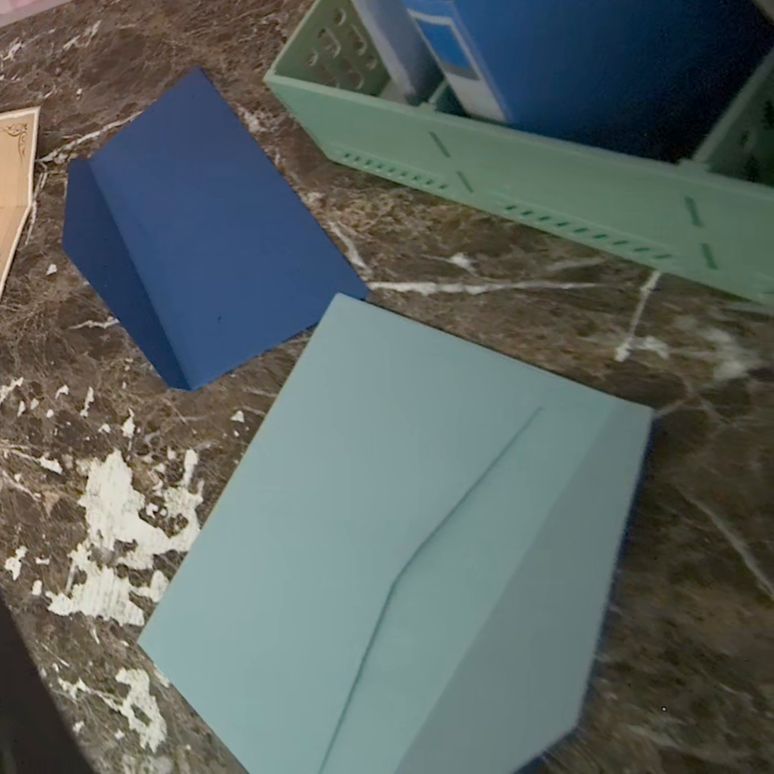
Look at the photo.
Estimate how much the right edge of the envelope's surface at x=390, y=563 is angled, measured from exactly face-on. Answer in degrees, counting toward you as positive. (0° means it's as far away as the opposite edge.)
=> 16
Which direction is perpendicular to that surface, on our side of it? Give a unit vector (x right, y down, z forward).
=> [-0.28, -0.27, -0.92]
